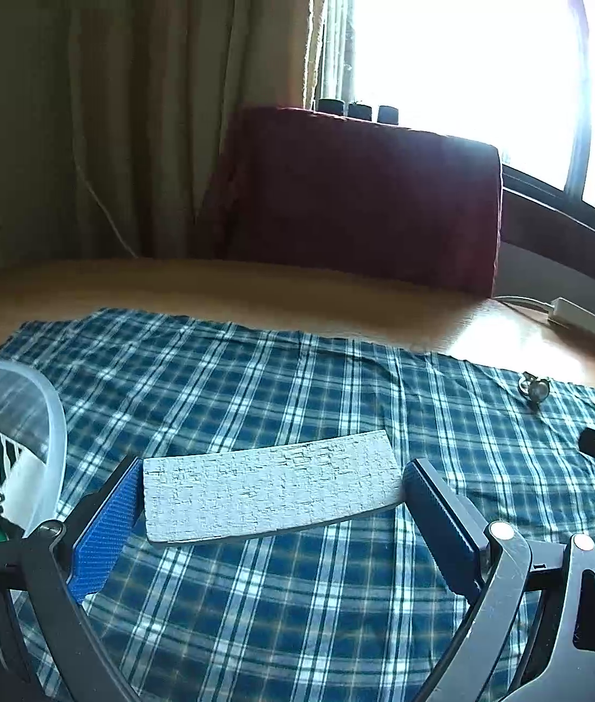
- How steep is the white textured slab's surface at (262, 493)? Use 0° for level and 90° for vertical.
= 10 degrees
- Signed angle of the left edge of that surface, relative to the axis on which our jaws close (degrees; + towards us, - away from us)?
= 1
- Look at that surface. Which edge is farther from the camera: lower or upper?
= the upper edge
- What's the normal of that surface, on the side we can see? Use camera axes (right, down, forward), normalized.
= [0.07, -0.69, -0.72]
